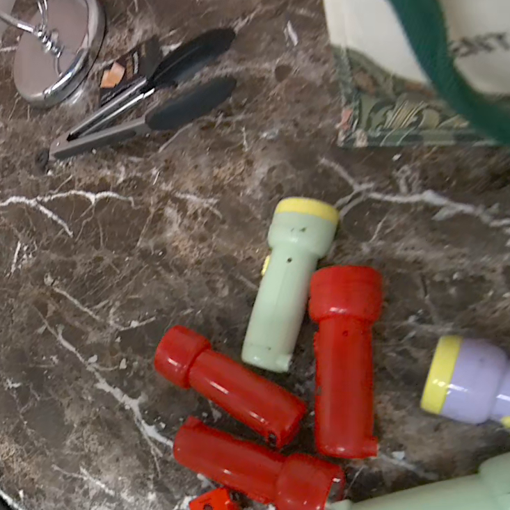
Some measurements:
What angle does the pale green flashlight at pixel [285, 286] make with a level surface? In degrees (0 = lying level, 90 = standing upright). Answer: 5°
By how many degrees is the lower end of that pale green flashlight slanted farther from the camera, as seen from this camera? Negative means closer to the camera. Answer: -7
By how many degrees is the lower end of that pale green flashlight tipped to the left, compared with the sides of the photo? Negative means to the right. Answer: 17
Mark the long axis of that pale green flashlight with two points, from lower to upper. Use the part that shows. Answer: [260, 367] and [312, 199]
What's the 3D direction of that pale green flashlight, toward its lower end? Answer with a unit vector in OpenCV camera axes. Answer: (-0.28, 0.95, -0.16)
